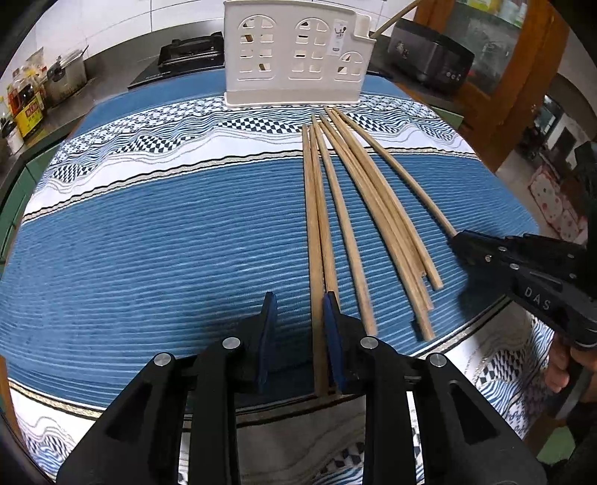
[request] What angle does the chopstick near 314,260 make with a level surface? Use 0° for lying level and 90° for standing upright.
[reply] 1°.
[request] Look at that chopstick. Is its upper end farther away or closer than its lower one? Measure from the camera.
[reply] Farther away.
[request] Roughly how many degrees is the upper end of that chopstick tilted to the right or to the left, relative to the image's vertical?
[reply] Left by 4°.
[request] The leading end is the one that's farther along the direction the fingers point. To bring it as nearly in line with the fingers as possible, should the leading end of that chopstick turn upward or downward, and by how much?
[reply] Turn it down by 44°.
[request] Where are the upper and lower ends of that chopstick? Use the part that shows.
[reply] 304,124 and 322,395
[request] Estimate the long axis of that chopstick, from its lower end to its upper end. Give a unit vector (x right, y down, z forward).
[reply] (-0.02, -0.86, 0.51)
